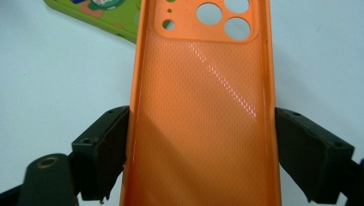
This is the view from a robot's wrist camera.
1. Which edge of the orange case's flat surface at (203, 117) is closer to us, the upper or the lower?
The lower edge.
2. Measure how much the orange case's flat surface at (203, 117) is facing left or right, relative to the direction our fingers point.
Right by 1 degree.
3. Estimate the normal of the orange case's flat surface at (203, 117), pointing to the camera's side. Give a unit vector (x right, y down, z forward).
x=0.02, y=-0.23, z=-0.97
